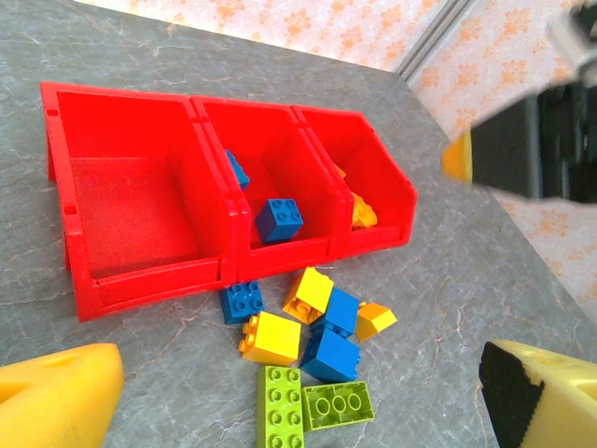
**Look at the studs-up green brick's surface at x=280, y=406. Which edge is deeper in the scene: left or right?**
the right edge

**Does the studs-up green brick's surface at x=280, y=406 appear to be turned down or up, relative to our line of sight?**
up

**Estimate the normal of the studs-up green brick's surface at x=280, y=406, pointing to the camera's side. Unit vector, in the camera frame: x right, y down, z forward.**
(0.44, -0.56, -0.71)

